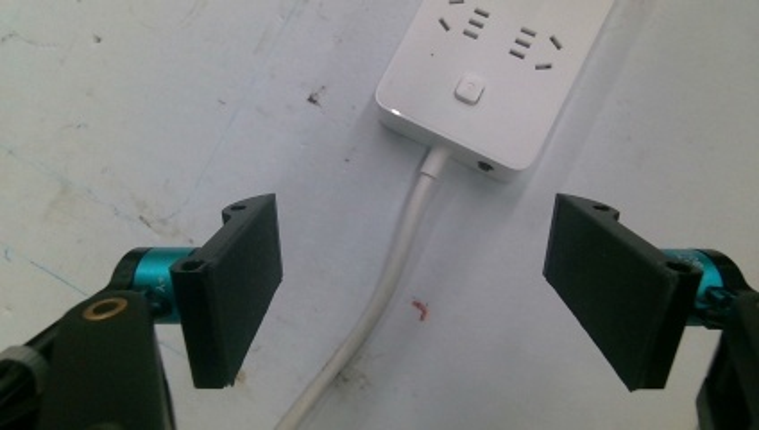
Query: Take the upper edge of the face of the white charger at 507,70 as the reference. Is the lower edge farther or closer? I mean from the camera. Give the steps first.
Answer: Normal (right, down, forward): [-0.10, -0.12, -0.99]
Result: closer
